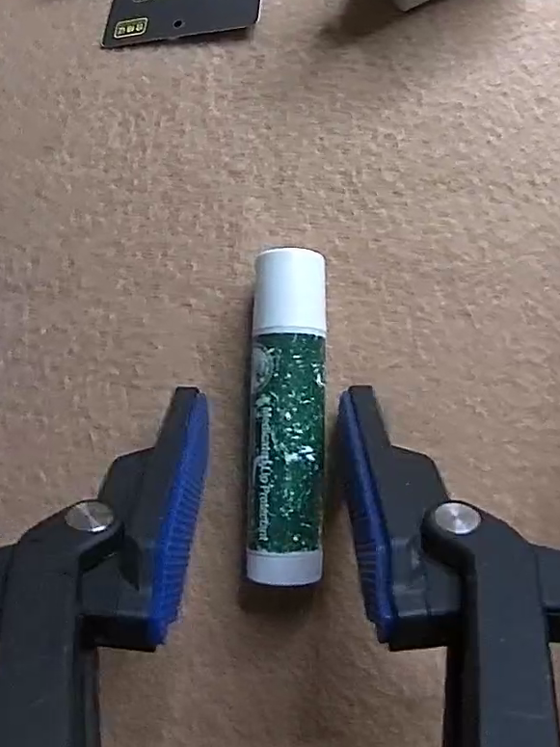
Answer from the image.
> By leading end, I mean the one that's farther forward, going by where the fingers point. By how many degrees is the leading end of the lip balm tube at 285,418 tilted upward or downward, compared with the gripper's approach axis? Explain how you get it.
Ends: upper 289,247; lower 280,587
Axis, lower to upper (right, down, forward): x=0.03, y=-1.00, z=0.09
Fingers: x=-0.02, y=-0.45, z=0.89
Result: upward by 58°
